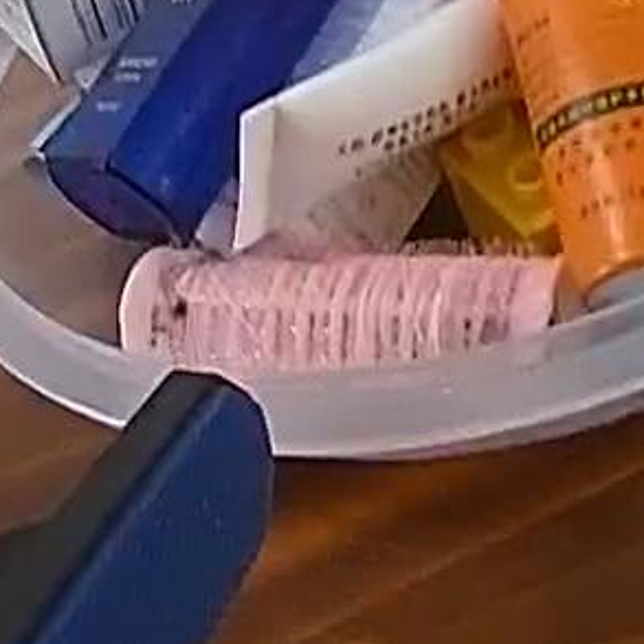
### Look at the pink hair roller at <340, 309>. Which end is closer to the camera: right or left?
right

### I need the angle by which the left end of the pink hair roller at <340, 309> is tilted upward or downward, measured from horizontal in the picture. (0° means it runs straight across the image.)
down by 3°

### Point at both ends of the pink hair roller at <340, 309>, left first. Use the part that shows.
<117, 319> and <564, 294>

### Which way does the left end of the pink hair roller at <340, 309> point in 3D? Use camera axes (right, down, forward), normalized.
[-0.91, 0.06, 0.41]

